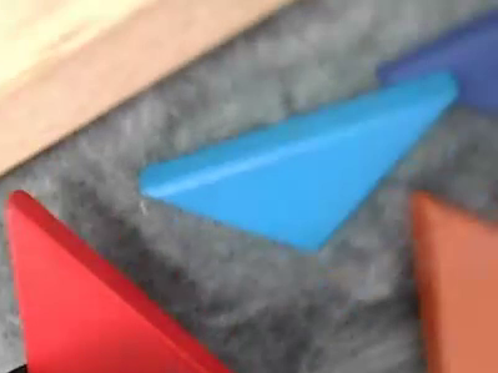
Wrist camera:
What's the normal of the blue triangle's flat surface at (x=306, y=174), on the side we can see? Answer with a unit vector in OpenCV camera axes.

[0.01, 0.52, -0.86]

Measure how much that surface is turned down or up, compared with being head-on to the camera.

30 degrees down

